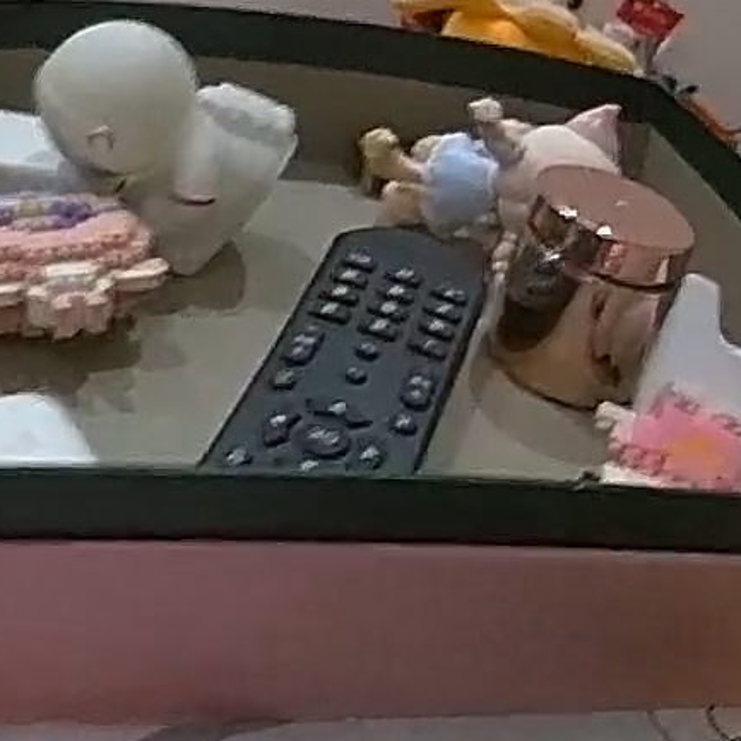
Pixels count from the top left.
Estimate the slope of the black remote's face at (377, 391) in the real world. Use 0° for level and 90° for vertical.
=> 4°
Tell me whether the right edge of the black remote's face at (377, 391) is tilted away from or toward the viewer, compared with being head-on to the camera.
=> Away
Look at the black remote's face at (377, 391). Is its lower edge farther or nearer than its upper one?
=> Nearer
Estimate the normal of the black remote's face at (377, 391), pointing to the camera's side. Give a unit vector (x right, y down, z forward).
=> [0.22, -0.76, -0.62]
